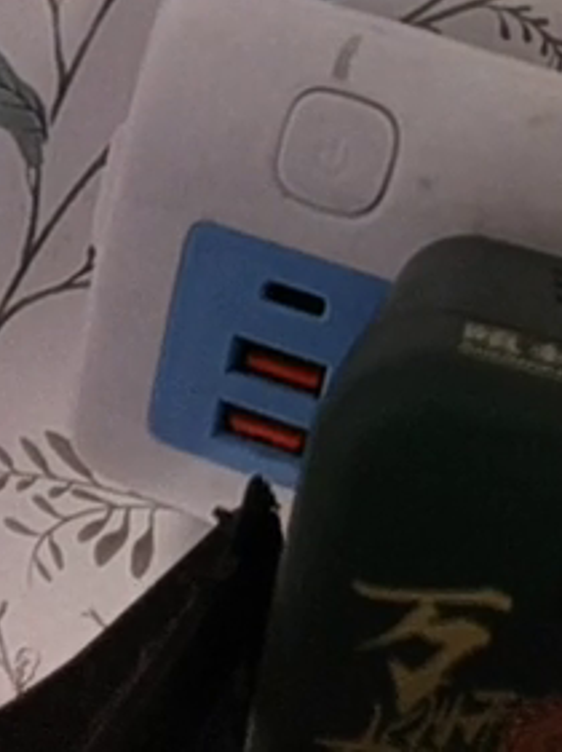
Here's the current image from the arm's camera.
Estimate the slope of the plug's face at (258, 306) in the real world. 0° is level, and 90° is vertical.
1°
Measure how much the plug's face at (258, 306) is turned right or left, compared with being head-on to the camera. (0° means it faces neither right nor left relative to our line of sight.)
17° left
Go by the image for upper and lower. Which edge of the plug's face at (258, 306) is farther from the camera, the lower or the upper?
the lower edge
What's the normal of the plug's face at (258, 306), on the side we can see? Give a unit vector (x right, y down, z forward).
[-0.25, 0.32, -0.91]
